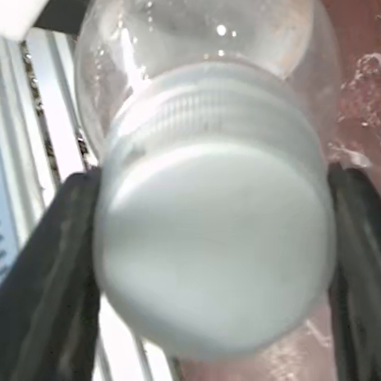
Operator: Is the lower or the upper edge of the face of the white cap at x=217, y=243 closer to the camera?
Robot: The upper edge
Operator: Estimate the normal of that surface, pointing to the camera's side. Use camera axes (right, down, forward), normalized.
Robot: [-0.03, 0.55, -0.83]
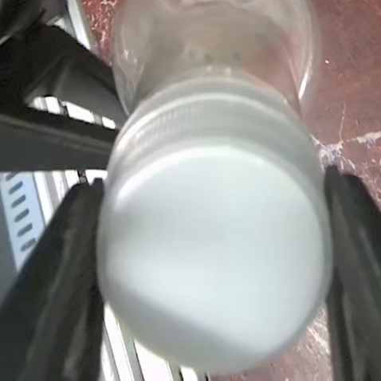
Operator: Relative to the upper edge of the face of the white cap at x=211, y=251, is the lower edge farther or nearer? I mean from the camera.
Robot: Farther
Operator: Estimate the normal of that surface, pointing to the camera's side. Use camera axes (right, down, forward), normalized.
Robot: [-0.05, 0.44, -0.90]
